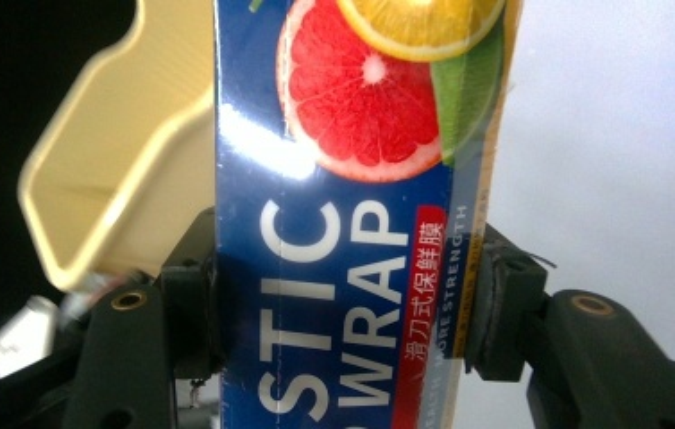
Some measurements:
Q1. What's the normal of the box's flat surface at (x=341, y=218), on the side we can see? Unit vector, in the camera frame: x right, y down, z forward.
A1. x=-0.03, y=0.22, z=-0.97

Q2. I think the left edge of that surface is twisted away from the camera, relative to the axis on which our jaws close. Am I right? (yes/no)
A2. yes

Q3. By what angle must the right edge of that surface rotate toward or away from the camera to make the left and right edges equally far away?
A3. turn it 1 deg away from the camera

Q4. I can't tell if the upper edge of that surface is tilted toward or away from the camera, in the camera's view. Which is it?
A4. toward

